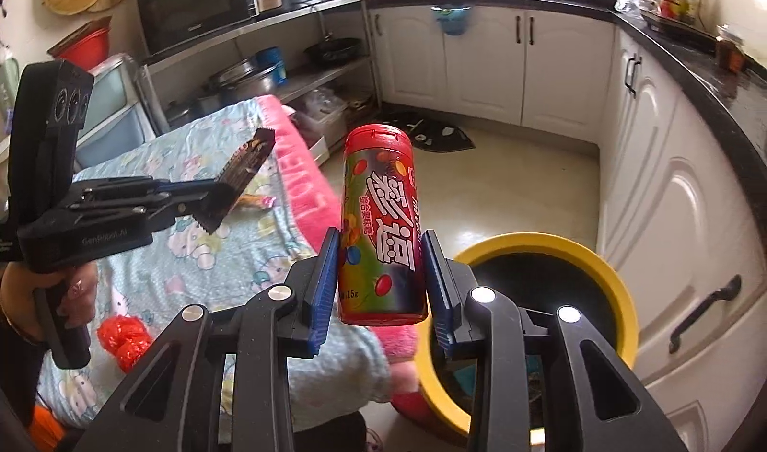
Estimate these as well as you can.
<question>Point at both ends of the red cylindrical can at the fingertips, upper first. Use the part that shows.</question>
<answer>x=381, y=124 and x=381, y=325</answer>
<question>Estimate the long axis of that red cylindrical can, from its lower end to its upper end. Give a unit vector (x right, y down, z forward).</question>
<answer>x=-0.01, y=-0.91, z=0.42</answer>
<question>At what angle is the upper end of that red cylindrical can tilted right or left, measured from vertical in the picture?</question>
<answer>0 degrees</answer>
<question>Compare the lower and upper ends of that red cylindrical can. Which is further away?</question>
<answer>upper</answer>
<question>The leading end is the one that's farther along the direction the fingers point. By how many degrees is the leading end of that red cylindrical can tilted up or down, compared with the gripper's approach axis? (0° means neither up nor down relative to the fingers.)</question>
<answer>38 degrees up</answer>
